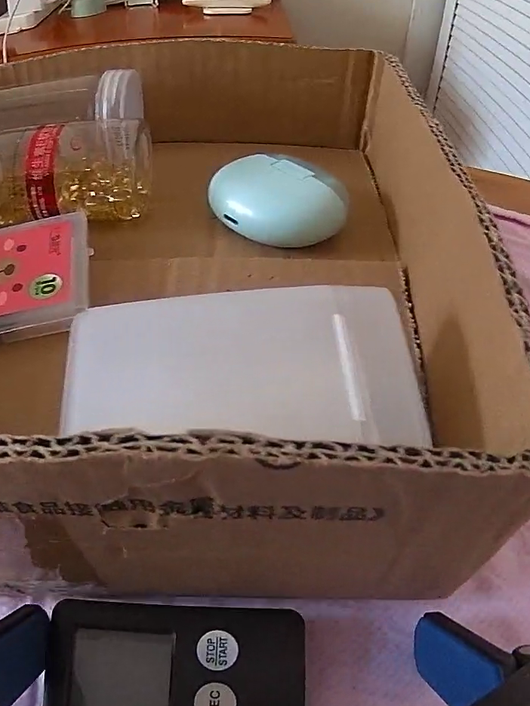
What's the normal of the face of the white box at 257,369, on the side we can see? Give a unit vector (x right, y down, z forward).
[0.00, -0.63, -0.78]
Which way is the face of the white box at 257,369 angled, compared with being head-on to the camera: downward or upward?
up
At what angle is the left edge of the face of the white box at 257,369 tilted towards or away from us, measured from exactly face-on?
away by 1°
